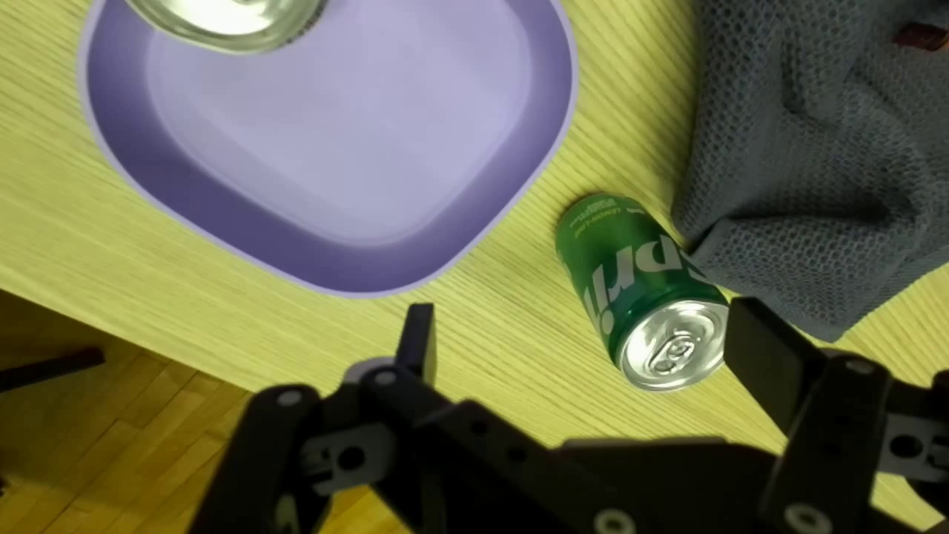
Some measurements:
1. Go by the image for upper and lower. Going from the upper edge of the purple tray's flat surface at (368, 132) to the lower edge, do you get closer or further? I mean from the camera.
further
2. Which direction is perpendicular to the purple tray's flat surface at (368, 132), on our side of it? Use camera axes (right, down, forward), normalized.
(0.13, 0.52, -0.84)
